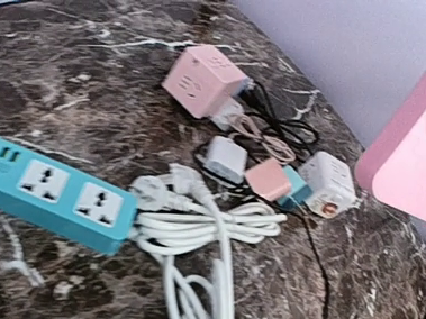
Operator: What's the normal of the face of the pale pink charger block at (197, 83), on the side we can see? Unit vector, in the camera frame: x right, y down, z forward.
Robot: x=-0.49, y=0.31, z=-0.81
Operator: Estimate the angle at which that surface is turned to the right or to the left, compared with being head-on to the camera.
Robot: to the left by 31 degrees
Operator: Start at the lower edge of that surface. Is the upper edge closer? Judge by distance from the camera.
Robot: yep
